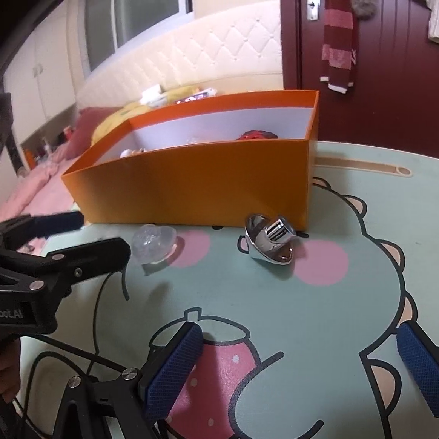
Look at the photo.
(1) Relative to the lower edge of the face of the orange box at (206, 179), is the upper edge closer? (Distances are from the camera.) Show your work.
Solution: Normal (right, down, forward): [-0.32, 0.71, -0.63]
Result: Yes
